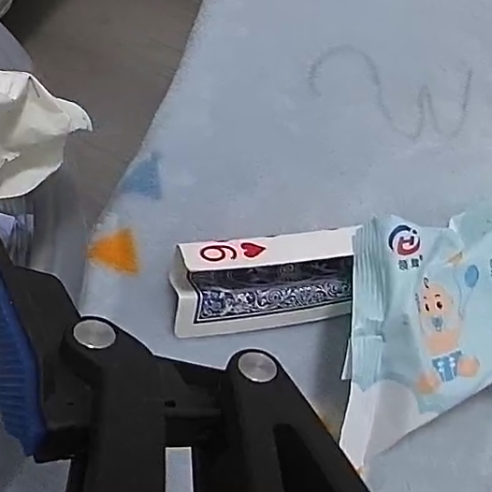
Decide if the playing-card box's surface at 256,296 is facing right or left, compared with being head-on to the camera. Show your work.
Normal (right, down, forward): [0.34, 0.47, -0.82]
Result: Right
